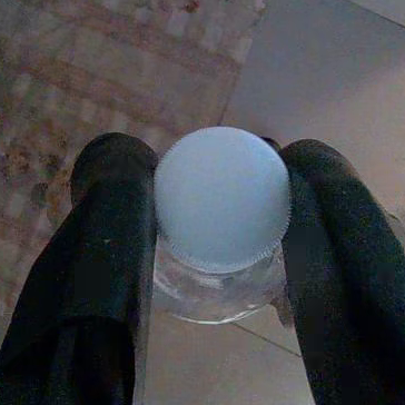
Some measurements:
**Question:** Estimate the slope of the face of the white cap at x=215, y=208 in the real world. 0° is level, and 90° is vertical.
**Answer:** 9 degrees

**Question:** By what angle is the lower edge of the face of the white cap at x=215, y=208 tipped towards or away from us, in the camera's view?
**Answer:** Away from us by 4 degrees

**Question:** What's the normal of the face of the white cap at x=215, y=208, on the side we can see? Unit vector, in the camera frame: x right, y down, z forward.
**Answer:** x=-0.01, y=0.06, z=-1.00

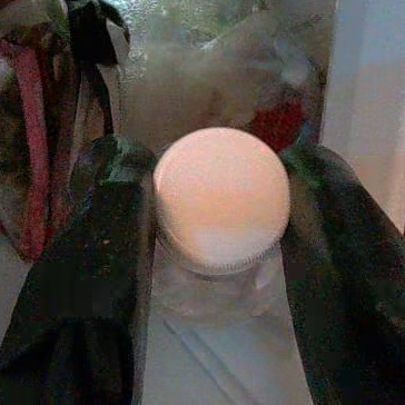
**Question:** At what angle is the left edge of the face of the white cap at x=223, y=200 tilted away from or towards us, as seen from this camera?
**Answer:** Towards us by 3 degrees

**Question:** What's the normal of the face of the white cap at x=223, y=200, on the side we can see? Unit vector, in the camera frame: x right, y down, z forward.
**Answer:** x=0.00, y=-0.19, z=-0.98

